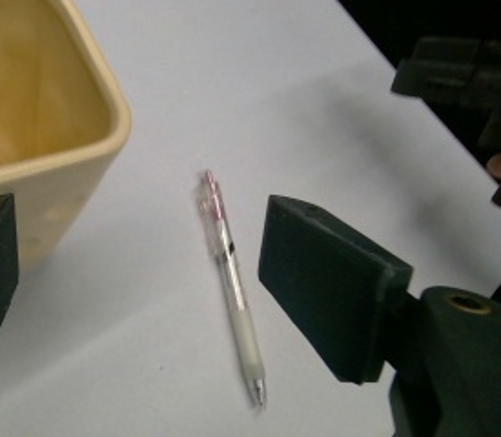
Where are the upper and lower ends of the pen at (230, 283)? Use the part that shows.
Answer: (201, 171) and (262, 408)
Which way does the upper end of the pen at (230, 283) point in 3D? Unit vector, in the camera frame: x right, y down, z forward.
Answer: [-0.26, -0.92, 0.30]
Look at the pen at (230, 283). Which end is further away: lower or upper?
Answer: Upper.
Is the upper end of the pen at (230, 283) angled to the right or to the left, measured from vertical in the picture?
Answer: Left.
